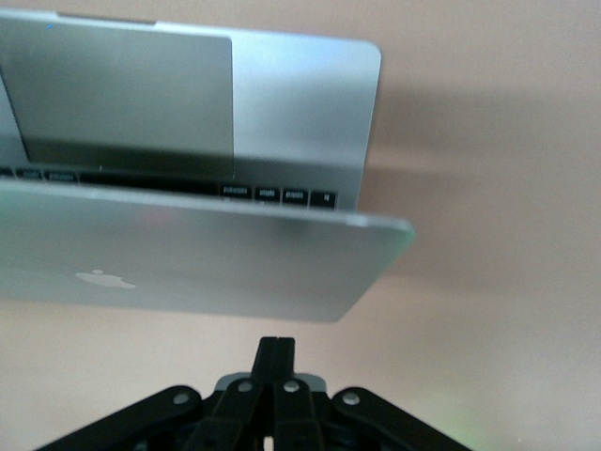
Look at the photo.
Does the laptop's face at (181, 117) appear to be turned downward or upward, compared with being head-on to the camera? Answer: Down.
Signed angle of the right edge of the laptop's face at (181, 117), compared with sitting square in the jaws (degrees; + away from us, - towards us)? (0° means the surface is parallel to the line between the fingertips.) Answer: -2
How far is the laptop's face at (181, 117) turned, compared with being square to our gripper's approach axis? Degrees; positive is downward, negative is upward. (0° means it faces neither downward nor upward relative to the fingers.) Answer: 22
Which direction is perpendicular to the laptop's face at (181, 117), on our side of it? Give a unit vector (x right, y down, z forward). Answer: x=-0.02, y=0.48, z=-0.88
